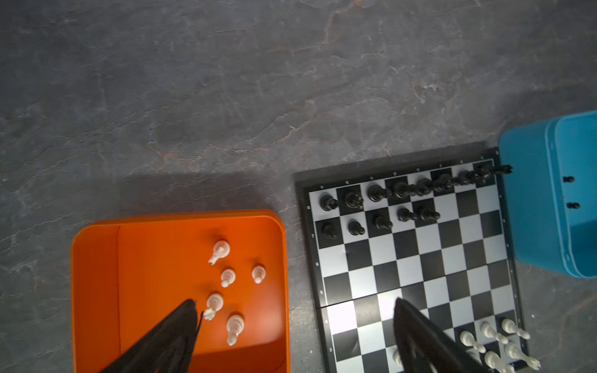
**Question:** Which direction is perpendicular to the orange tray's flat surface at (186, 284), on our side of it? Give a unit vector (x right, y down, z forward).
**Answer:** (0.12, -0.04, -0.99)

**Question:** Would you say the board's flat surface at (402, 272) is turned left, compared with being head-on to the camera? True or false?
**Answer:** false

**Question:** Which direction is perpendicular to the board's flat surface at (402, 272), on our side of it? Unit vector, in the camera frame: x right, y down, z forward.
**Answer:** (0.14, -0.03, -0.99)

